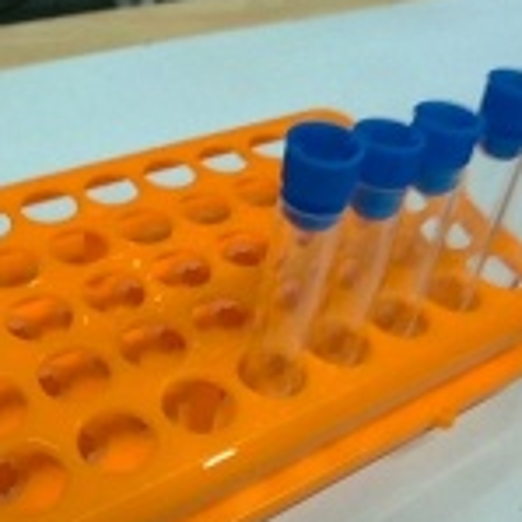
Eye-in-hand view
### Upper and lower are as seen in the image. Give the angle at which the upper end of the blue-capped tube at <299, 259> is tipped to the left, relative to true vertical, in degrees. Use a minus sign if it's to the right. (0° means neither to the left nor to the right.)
-1

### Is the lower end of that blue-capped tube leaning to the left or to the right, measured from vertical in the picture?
left

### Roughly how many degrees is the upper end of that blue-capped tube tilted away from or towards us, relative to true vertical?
towards by 6 deg

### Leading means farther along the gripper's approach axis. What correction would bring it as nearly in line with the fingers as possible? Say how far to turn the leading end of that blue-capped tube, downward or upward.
turn it up by 65 deg

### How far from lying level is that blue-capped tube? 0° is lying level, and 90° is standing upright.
84 deg

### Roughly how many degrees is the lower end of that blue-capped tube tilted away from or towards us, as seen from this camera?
away by 46 deg

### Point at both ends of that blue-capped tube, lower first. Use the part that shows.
<266, 394> and <333, 124>

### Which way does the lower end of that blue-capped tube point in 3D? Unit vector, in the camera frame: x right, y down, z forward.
[-0.14, 0.69, 0.71]

